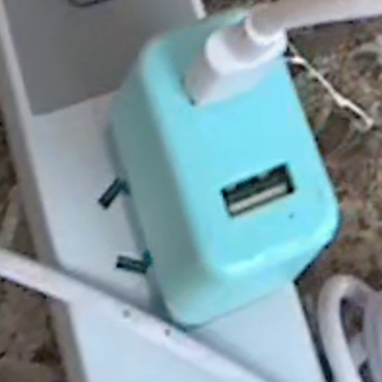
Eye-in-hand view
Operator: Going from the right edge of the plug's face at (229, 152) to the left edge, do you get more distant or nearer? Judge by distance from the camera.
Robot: Nearer
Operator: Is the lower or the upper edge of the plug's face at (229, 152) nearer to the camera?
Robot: Lower
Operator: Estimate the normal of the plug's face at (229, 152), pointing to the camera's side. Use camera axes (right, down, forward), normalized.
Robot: (0.20, -0.20, -0.96)
